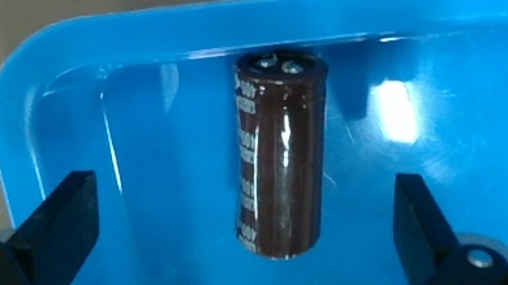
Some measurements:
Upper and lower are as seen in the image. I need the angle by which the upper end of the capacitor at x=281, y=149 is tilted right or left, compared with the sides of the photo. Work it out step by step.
Ends: upper x=278, y=50; lower x=285, y=258
Result: 2° left.
